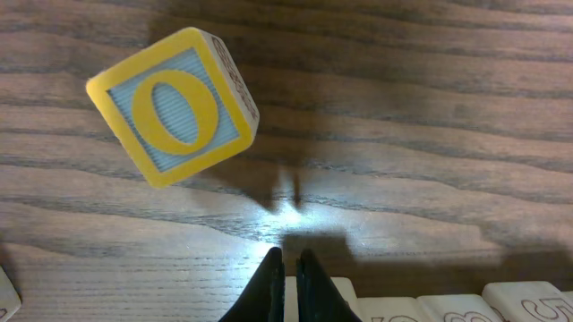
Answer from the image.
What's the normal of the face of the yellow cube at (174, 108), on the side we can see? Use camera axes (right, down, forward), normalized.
x=0.06, y=0.31, z=-0.95
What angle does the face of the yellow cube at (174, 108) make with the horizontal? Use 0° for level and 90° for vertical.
1 degree
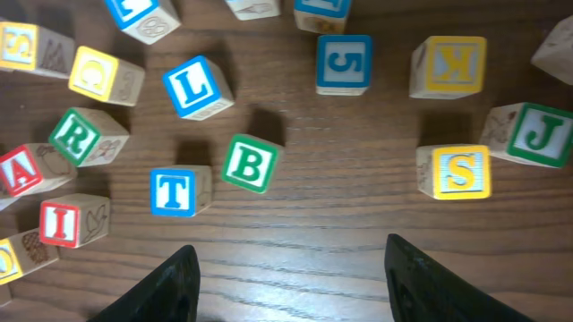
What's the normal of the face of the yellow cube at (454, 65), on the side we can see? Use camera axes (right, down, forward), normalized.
x=-0.13, y=0.07, z=-0.99
